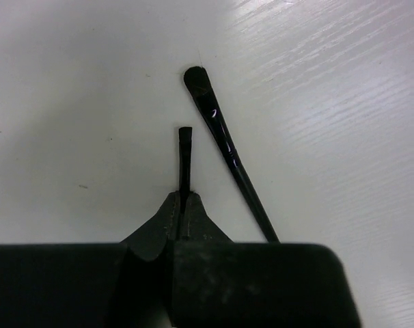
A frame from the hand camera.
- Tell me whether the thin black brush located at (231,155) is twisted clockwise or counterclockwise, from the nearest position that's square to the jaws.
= CCW
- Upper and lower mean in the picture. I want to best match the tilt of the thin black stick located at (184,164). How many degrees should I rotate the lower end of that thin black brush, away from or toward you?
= turn it toward me by 1°
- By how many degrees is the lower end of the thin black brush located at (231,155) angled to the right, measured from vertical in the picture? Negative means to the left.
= 25
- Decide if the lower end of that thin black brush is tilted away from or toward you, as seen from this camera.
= away
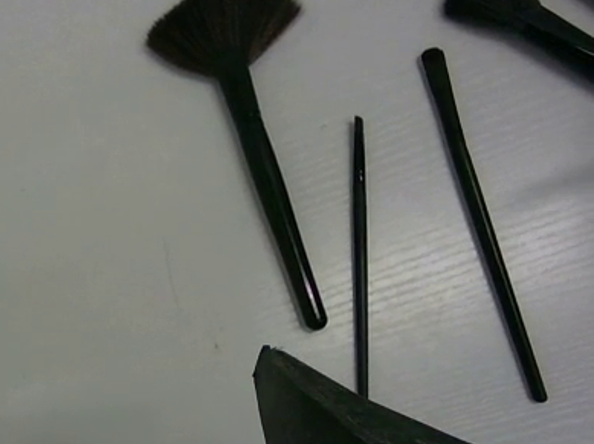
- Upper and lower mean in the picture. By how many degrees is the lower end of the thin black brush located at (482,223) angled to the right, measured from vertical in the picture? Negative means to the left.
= 18
